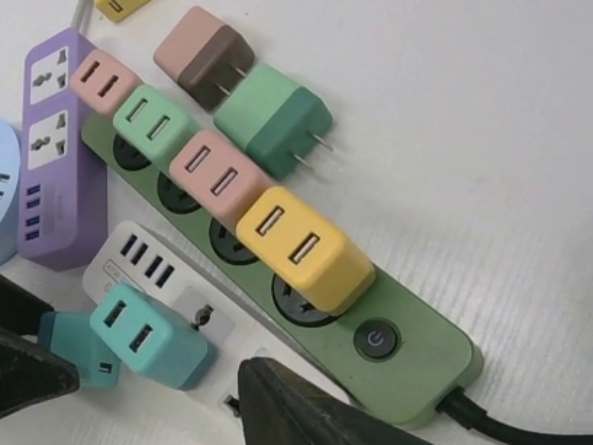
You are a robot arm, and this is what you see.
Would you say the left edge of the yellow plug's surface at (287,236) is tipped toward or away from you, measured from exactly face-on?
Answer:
away
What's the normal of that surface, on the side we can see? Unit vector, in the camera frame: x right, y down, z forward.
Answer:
[-0.34, -0.35, -0.87]
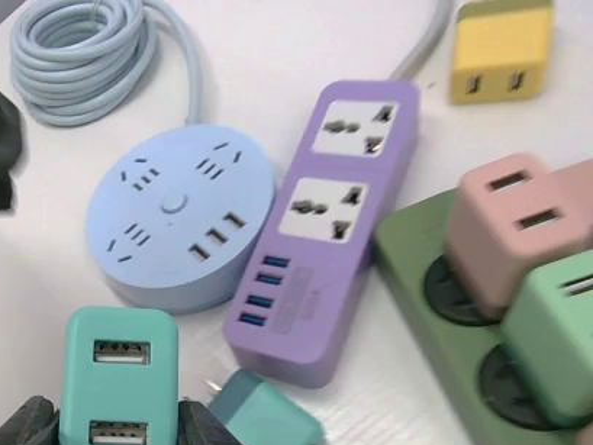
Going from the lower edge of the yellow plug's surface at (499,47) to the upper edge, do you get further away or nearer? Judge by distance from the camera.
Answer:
further away
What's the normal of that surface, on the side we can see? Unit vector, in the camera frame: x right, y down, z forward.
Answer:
[-0.21, -0.49, -0.84]
